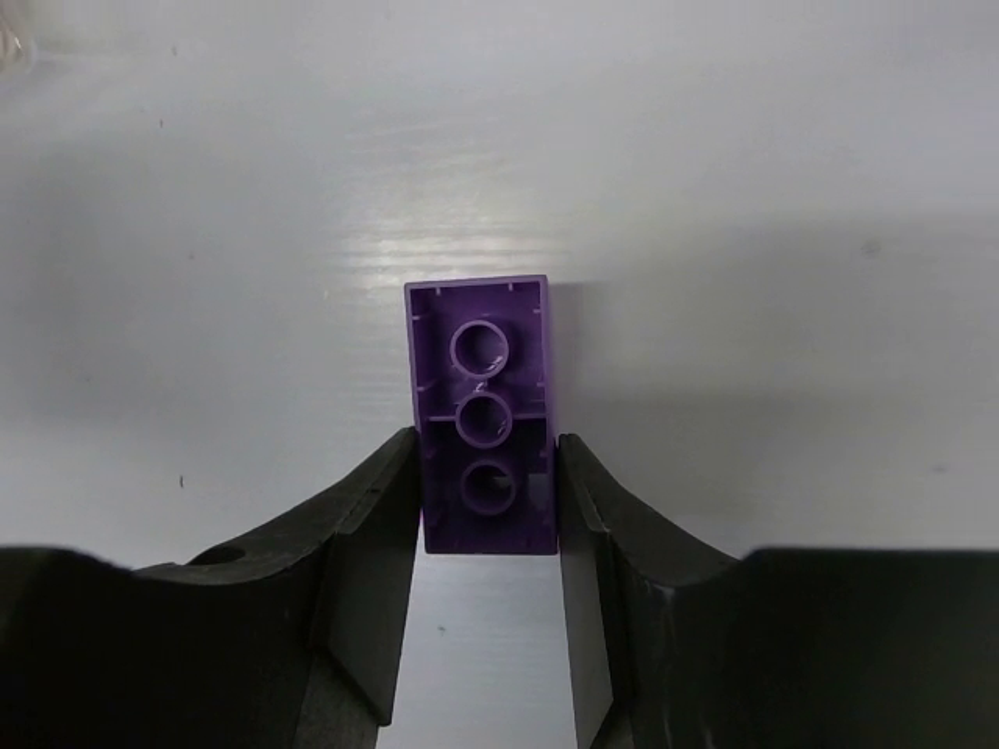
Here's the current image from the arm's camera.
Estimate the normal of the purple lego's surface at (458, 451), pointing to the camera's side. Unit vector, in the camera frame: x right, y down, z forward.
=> (-0.14, 0.04, -0.99)
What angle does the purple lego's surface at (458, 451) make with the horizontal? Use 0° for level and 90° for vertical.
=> 6 degrees
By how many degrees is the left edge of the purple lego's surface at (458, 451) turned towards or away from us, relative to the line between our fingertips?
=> away from us by 6 degrees
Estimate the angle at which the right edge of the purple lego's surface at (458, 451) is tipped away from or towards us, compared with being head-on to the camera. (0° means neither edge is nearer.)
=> towards us by 12 degrees
